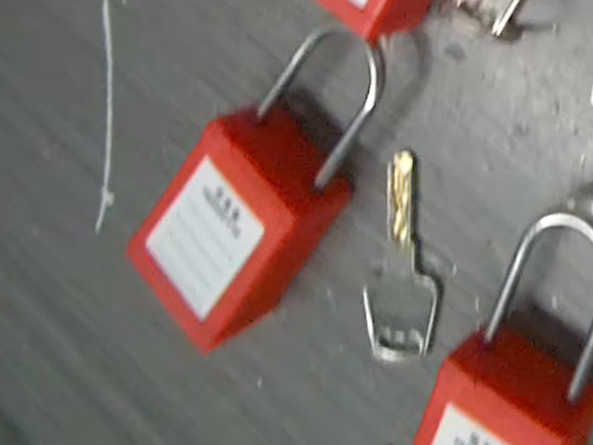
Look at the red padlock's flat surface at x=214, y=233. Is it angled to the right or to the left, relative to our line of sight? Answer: left
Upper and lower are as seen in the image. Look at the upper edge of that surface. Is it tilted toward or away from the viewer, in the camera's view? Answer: toward
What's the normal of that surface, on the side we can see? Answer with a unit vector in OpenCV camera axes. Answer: x=-0.69, y=0.28, z=-0.67
